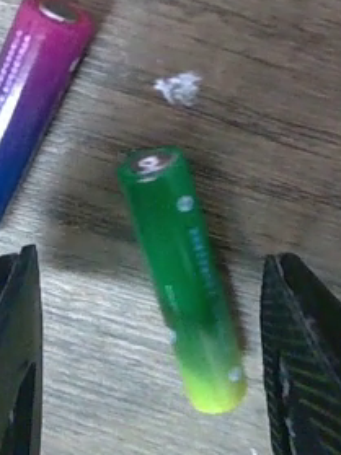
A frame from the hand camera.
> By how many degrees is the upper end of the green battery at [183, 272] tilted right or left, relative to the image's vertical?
17 deg left
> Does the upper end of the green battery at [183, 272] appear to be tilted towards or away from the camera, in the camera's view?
towards the camera
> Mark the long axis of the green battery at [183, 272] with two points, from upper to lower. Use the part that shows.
[145, 148] and [226, 412]
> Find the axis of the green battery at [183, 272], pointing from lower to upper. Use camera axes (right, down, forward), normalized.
[-0.26, -0.84, -0.47]
